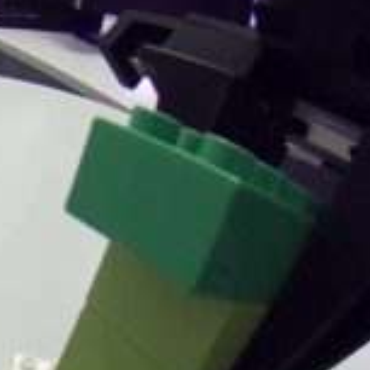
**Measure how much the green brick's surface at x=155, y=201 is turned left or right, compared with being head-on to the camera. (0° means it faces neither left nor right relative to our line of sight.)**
34° left

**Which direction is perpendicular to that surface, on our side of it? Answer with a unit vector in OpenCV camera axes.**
x=-0.51, y=-0.11, z=-0.85

